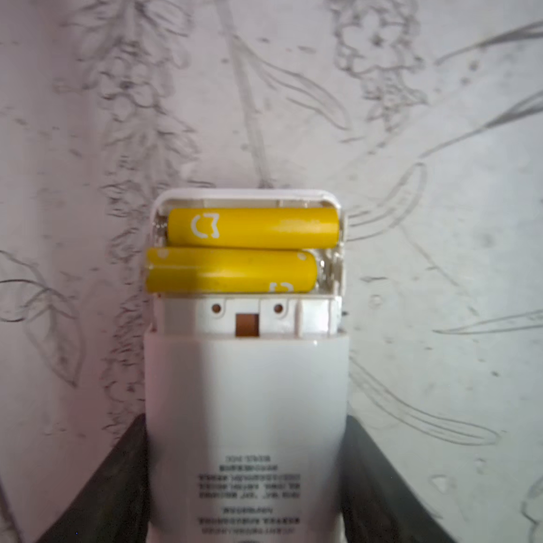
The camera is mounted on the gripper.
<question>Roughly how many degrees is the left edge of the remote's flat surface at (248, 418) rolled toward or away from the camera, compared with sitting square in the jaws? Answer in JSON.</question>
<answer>{"direction": "toward", "degrees": 1}</answer>
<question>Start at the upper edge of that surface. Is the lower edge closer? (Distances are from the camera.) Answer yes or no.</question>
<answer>no</answer>
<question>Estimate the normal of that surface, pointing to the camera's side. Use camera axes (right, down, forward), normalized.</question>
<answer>x=0.12, y=0.09, z=-0.99</answer>
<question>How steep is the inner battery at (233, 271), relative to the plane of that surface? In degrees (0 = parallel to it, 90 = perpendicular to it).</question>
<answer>2°</answer>
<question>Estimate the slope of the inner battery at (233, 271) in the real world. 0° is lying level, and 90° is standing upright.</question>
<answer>15°</answer>
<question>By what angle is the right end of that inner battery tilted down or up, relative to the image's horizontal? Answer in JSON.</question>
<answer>{"direction": "none", "degrees": 0}</answer>
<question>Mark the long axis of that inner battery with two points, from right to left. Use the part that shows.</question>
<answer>(318, 271) and (146, 271)</answer>
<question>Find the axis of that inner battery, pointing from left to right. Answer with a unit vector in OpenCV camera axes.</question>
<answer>x=0.99, y=0.00, z=0.16</answer>
